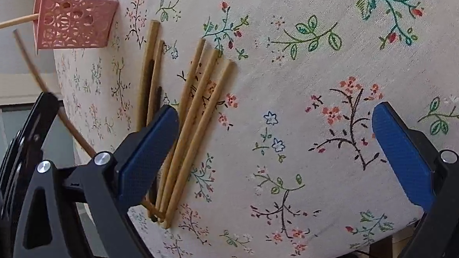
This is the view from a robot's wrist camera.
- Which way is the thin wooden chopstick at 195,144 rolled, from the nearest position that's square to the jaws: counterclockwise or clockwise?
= CW
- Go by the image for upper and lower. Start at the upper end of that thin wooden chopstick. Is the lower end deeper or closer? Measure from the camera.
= deeper
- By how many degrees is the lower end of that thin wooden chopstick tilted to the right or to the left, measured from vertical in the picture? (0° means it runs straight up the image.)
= left by 21 degrees
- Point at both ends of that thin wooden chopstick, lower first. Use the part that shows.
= 164,227 and 230,60
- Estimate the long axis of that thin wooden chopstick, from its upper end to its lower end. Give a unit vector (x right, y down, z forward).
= x=-0.36, y=0.74, z=0.57
